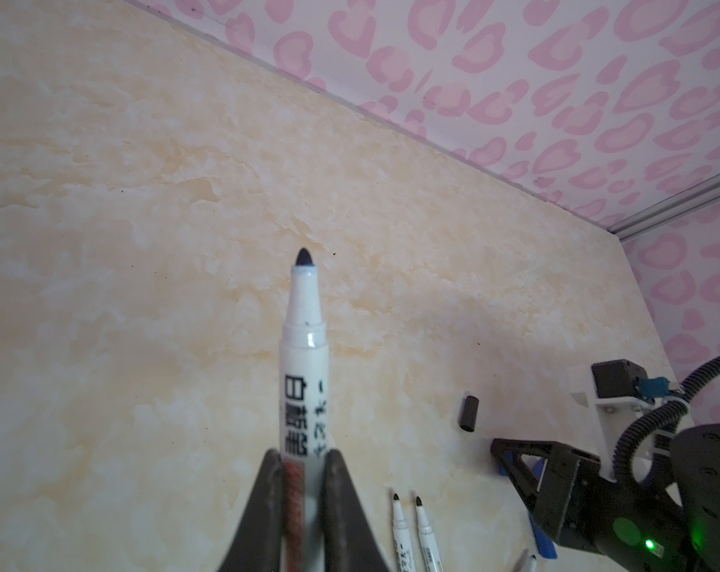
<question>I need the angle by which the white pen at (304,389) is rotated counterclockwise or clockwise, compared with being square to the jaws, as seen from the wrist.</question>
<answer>0°</answer>
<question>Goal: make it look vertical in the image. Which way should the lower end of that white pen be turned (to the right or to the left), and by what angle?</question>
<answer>0°</answer>
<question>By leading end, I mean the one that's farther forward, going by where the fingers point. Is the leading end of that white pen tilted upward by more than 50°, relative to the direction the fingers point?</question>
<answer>Yes</answer>
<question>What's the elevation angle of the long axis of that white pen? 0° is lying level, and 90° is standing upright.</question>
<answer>24°</answer>
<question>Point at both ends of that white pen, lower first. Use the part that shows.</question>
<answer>(303,571) and (304,248)</answer>
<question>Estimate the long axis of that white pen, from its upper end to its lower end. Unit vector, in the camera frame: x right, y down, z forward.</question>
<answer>[0.00, 1.00, 0.02]</answer>
